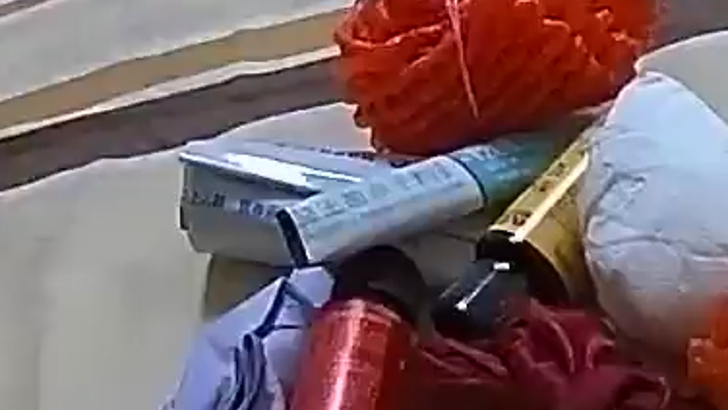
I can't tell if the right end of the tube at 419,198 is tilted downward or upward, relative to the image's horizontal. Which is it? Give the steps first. Ends: right 568,153; left 273,245
Result: Up
